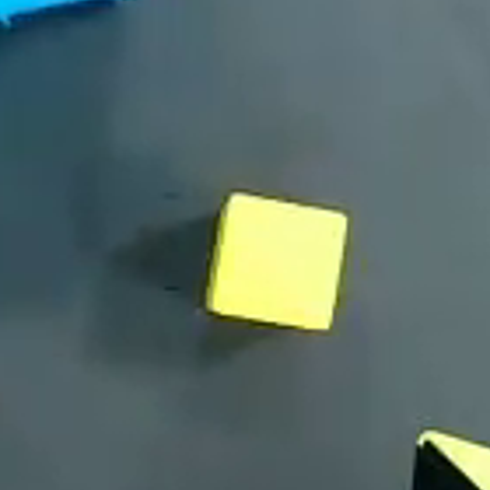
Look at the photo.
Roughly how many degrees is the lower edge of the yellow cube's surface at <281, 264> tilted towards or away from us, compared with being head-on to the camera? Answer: 2 degrees towards us.
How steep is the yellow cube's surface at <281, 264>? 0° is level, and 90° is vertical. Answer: 0 degrees.
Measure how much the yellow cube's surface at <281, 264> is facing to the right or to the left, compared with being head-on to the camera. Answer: 9 degrees to the right.
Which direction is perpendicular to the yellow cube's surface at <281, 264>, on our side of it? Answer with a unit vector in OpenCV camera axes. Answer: [0.12, -0.07, -0.99]
